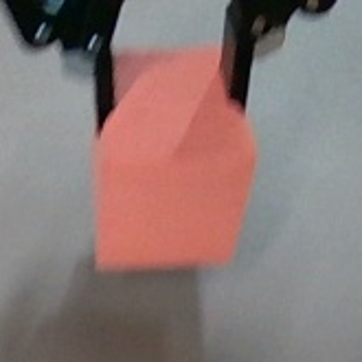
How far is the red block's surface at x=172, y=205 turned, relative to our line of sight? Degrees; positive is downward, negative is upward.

48

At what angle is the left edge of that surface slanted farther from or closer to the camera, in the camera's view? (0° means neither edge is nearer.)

10° closer

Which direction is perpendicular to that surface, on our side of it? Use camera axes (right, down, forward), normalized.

(0.12, 0.72, -0.68)

